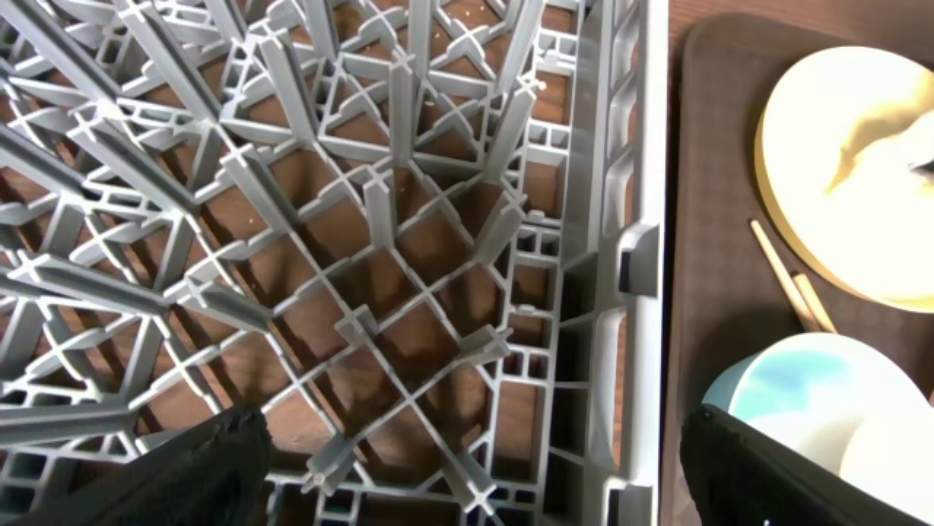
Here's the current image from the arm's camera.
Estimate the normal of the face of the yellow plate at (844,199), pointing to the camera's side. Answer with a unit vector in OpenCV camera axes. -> [0.15, -0.23, -0.96]
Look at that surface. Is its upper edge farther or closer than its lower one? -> farther
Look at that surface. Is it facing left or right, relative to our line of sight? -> right
